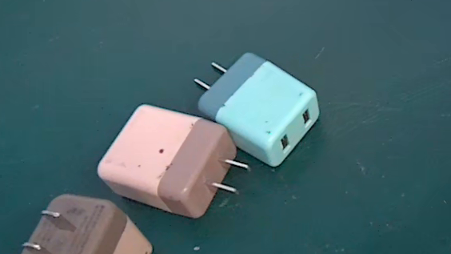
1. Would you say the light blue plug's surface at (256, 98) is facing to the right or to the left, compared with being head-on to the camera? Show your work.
Normal (right, down, forward): (-0.25, -0.51, -0.82)
Result: Left
